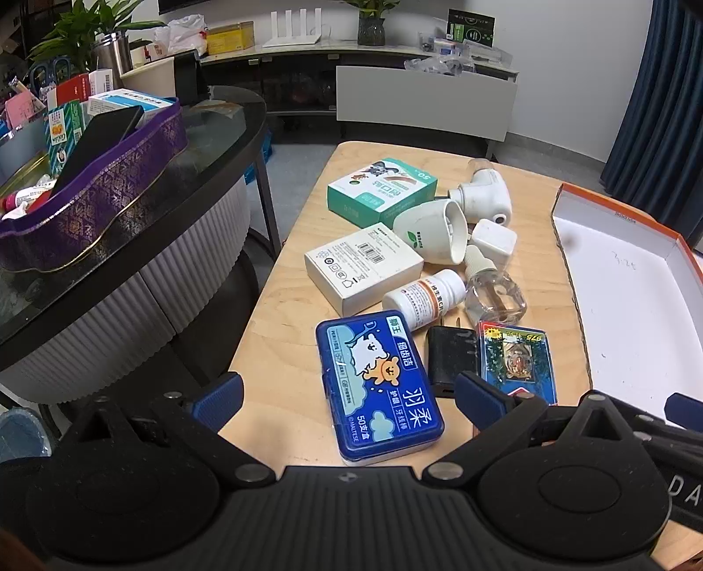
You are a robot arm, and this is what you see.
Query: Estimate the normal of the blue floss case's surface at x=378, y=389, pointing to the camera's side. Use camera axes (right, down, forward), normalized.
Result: (0.03, -0.64, -0.76)
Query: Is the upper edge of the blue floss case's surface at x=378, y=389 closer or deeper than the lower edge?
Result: deeper
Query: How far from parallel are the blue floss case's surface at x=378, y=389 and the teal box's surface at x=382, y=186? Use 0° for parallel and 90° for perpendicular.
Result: 2 deg
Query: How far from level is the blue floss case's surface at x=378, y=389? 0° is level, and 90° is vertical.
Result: 3 deg
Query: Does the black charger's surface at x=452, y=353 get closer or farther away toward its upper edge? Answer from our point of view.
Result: farther away
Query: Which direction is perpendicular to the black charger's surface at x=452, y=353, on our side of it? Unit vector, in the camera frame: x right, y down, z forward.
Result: (0.00, -0.65, -0.76)
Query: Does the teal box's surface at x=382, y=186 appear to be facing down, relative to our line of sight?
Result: no
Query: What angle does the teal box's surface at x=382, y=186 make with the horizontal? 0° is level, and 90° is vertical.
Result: 1 deg
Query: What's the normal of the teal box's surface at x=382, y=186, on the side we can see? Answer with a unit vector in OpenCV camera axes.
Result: (0.02, -0.66, -0.75)
